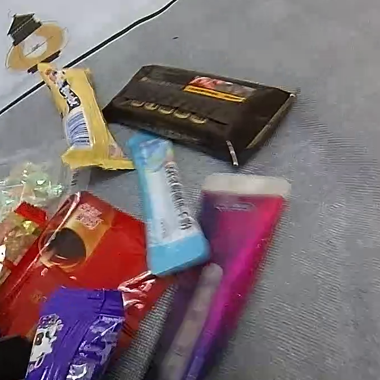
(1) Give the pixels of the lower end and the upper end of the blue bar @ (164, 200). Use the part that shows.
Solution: (182, 272) and (143, 129)
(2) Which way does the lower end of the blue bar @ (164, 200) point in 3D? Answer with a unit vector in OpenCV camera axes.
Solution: [0.20, 0.59, -0.78]
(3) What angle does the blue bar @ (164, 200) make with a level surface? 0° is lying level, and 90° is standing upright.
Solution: 8°
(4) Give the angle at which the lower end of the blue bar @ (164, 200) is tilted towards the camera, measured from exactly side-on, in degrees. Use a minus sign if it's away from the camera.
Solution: 53
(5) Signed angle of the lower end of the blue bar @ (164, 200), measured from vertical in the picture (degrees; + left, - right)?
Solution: -15
